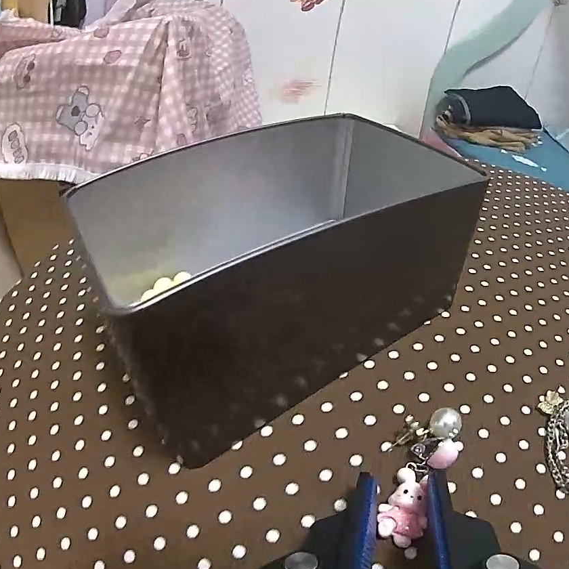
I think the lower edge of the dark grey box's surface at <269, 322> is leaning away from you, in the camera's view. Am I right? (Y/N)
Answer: Y
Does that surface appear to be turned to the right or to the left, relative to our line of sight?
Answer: To the right
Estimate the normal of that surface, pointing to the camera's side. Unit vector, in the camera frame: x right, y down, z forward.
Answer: x=0.56, y=0.50, z=-0.66
